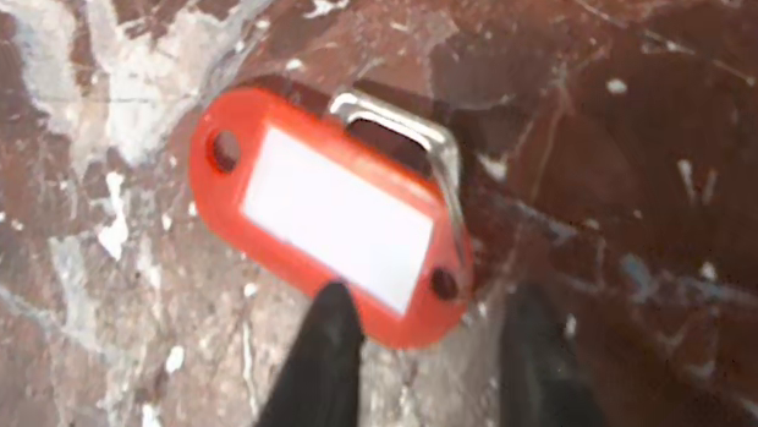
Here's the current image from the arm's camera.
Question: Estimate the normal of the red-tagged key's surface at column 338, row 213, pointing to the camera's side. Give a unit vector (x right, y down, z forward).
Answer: (-0.39, 0.20, -0.90)

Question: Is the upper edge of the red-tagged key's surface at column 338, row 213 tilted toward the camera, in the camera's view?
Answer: yes

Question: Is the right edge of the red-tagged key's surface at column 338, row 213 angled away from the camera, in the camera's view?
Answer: no

